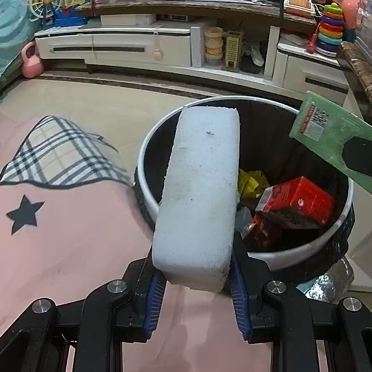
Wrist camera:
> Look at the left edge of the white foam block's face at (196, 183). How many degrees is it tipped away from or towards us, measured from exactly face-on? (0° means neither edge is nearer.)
7 degrees away from us
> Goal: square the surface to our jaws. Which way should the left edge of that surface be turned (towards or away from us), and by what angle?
turn it 7 degrees towards us
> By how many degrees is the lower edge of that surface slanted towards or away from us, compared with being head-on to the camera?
33 degrees towards us
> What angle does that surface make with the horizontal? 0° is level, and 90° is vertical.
9 degrees
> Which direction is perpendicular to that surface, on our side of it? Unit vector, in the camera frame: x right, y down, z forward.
(-0.13, -0.53, -0.84)
